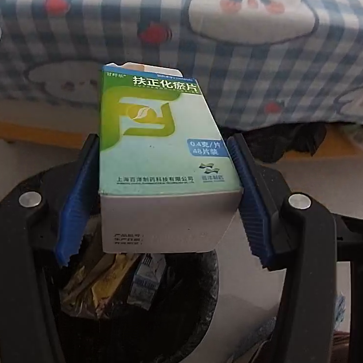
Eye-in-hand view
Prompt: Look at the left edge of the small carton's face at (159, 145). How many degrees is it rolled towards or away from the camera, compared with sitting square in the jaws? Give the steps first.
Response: Normal (right, down, forward): [0.17, -0.59, -0.79]
Line between the fingertips: [1.00, -0.01, 0.05]
Result: 8° towards the camera

